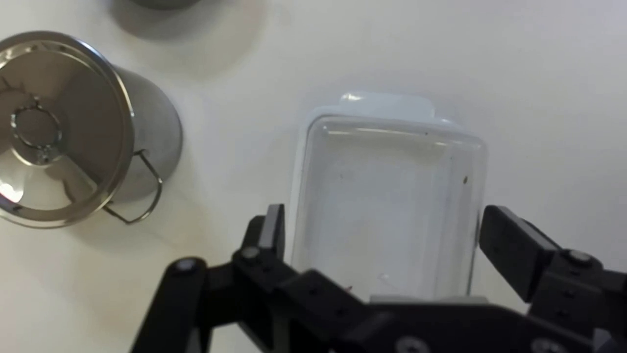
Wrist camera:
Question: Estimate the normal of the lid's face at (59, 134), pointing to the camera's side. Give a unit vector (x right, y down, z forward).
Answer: x=-0.05, y=0.04, z=-1.00

